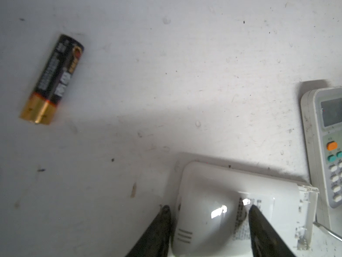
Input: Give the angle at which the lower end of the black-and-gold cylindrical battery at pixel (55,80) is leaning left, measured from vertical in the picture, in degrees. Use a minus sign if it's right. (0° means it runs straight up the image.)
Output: 25
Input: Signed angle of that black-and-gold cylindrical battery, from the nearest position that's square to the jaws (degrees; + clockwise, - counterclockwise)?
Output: 22
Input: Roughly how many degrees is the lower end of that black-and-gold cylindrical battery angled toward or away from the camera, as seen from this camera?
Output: Toward by 4°.
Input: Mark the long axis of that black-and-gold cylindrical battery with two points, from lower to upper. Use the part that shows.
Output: (35,123) and (74,38)
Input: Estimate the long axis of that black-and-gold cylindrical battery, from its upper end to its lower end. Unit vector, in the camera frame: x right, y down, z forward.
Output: x=-0.33, y=0.94, z=-0.05
